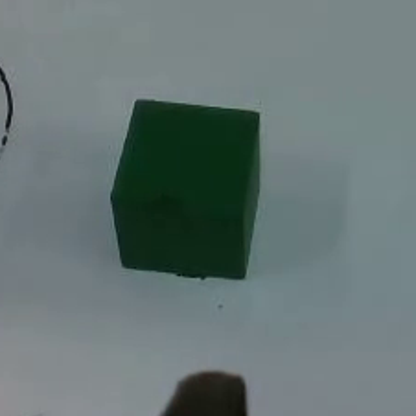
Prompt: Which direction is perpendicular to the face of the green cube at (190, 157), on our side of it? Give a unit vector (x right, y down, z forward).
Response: (-0.03, -0.57, -0.82)

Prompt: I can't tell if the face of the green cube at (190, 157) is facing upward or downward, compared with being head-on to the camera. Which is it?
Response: Upward

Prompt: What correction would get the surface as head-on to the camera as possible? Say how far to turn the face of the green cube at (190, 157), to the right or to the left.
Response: Turn it 3° to the right

